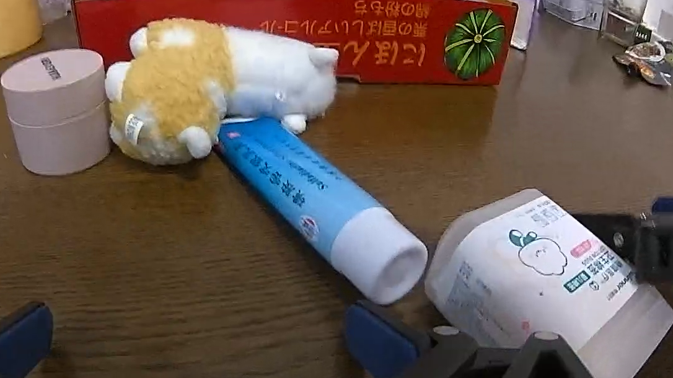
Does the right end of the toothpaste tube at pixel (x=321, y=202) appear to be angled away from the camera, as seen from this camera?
No.
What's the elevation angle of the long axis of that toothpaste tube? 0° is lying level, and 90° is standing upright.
8 degrees.
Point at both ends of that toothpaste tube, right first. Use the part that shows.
(x=411, y=288) and (x=227, y=118)
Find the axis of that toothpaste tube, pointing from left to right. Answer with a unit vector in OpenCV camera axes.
[0.54, 0.45, -0.71]
